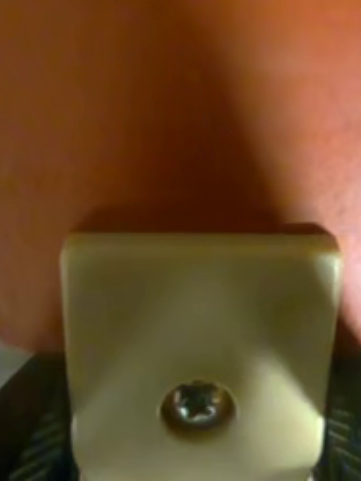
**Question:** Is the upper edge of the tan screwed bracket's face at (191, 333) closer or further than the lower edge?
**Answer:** closer

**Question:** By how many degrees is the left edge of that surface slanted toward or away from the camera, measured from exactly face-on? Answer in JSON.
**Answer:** {"direction": "toward", "degrees": 1}

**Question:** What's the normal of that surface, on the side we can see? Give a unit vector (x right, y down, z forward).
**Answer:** (0.00, 0.41, -0.91)

